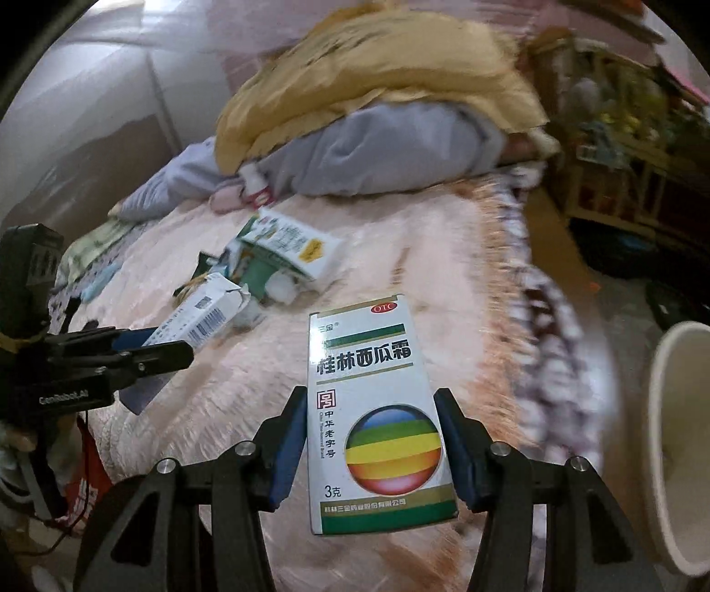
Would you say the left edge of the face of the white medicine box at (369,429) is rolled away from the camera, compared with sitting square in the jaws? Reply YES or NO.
YES
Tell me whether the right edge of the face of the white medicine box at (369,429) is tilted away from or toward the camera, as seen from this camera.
Toward.
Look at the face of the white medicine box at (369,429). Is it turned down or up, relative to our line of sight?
Up.
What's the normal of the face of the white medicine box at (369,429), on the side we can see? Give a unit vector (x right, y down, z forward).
[-0.19, -0.73, -0.66]
